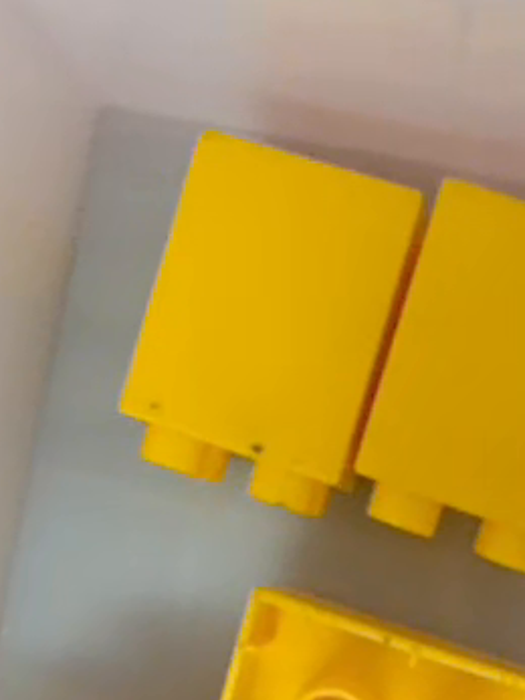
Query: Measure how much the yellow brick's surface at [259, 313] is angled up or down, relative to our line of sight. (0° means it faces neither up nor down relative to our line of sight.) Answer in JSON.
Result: {"direction": "up", "degrees": 8}
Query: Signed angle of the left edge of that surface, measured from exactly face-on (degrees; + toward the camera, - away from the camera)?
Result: -8
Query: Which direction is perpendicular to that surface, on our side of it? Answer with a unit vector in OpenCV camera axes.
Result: (-0.14, -0.11, -0.98)
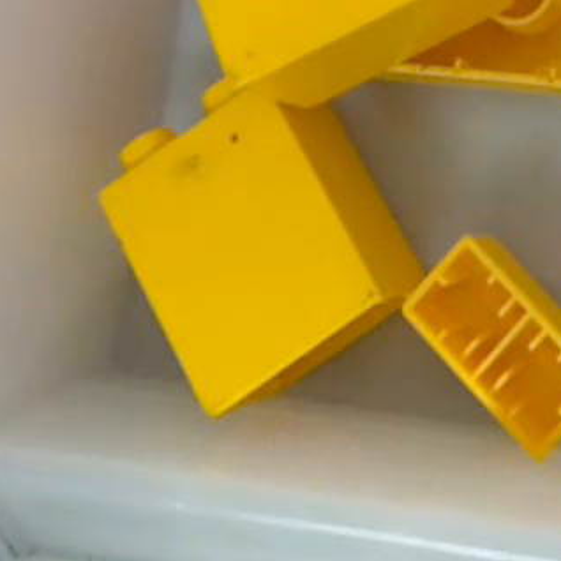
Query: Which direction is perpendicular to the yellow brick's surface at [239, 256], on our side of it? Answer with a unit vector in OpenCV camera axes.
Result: (-0.34, 0.04, -0.94)
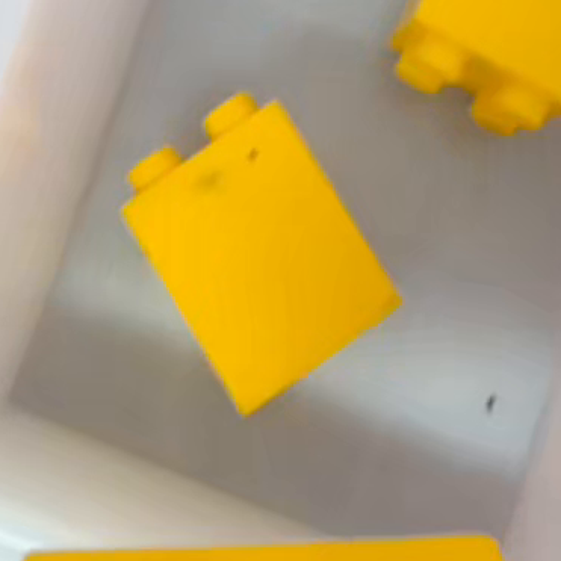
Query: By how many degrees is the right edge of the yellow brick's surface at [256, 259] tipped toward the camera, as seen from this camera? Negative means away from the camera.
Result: 0
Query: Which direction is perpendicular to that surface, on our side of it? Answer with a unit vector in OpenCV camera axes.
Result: (0.02, 0.03, -1.00)
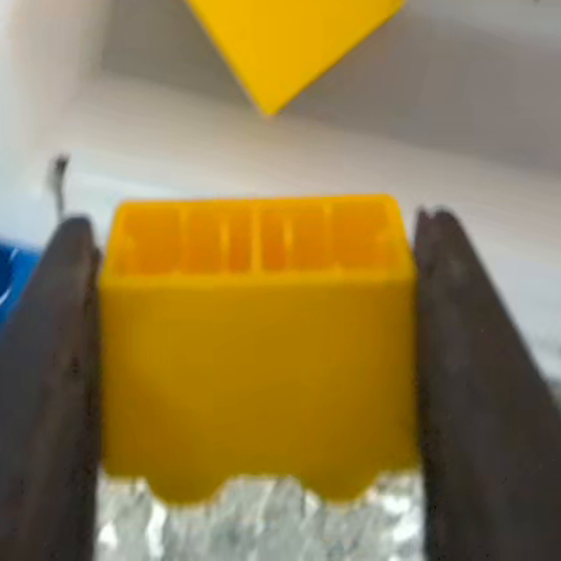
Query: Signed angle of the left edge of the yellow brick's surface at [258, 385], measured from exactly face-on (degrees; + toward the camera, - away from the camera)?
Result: -2
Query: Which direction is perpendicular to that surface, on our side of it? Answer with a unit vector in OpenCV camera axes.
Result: (-0.01, 0.58, -0.82)
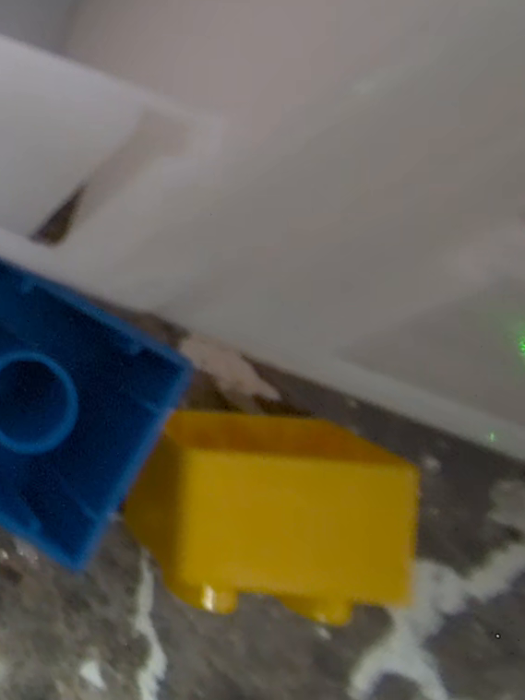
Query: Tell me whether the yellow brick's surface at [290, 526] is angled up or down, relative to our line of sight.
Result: down
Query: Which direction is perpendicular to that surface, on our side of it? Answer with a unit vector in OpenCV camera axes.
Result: (0.54, 0.28, -0.80)
